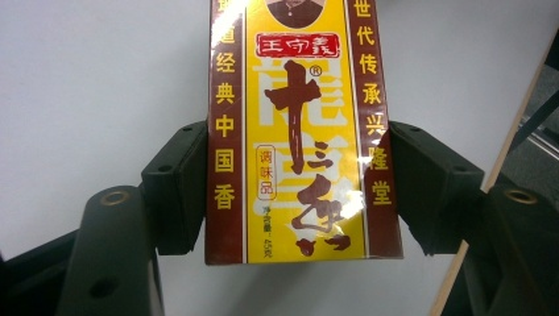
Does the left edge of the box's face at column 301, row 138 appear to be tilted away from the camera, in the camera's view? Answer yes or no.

No.

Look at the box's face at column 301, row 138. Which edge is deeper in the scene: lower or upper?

Upper.

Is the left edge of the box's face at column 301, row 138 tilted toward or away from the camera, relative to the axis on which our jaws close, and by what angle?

Toward by 4 degrees.

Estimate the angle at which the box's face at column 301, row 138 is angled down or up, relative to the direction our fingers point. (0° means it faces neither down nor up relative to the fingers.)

Up by 30 degrees.

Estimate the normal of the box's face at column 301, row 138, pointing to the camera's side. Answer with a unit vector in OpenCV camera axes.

[0.07, -0.21, -0.97]

